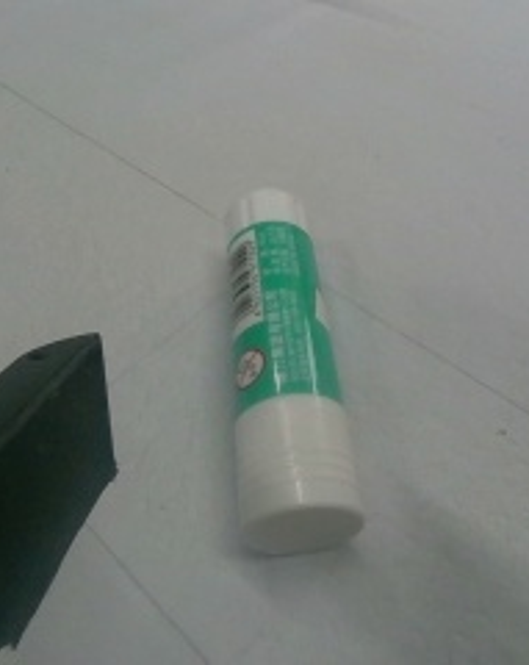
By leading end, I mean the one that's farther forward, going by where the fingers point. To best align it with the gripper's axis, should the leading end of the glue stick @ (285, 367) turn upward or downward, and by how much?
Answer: Turn it 35° downward
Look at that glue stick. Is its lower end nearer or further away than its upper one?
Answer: Nearer
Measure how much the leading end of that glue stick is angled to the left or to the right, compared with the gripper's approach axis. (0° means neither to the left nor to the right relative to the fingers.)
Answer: 9° to the left
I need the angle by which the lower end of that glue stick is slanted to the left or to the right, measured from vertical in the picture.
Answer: 7° to the right
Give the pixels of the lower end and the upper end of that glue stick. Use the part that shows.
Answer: (308, 551) and (262, 189)
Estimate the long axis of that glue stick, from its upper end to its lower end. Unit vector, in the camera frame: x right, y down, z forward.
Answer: [0.08, 0.79, -0.61]
